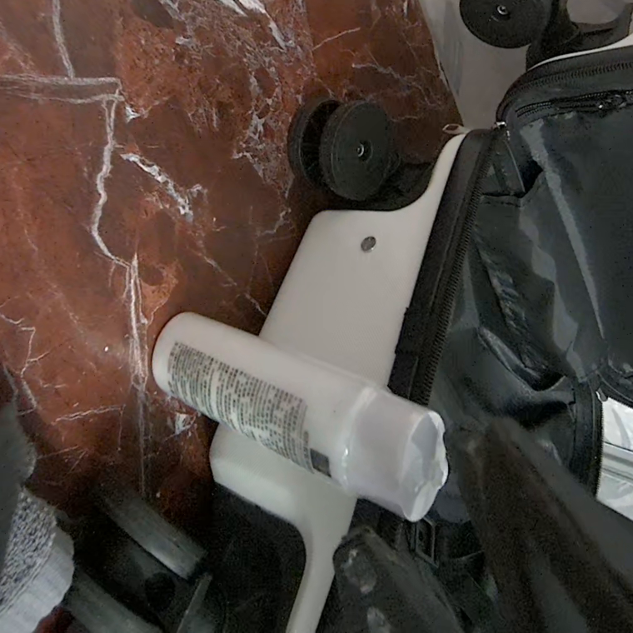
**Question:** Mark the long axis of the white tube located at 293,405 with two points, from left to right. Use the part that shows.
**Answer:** 158,338 and 446,481

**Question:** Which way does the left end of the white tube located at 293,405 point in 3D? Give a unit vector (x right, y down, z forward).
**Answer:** (-0.79, -0.23, 0.56)

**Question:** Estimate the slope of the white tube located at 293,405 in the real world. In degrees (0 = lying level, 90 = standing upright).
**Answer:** 87°.

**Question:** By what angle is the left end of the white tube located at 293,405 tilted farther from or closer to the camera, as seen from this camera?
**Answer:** 36° farther from the camera.

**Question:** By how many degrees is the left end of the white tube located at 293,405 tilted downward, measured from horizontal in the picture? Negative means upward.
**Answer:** -26

